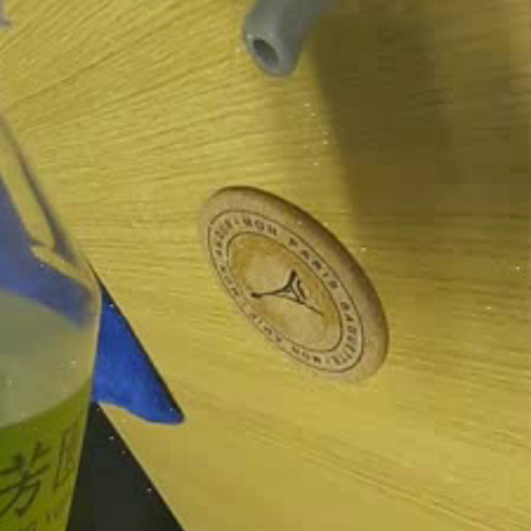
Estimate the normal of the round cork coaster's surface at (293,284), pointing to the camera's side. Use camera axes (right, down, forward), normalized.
(-0.64, 0.59, -0.50)

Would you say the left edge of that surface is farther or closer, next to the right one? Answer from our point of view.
Farther.

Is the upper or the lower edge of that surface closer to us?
Upper.

